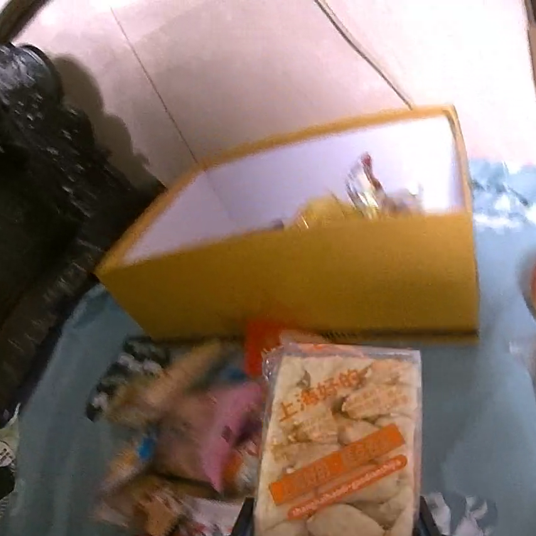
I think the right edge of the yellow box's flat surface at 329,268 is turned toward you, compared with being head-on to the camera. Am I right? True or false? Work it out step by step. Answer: Normal (right, down, forward): x=-0.31, y=0.67, z=-0.67
Result: True
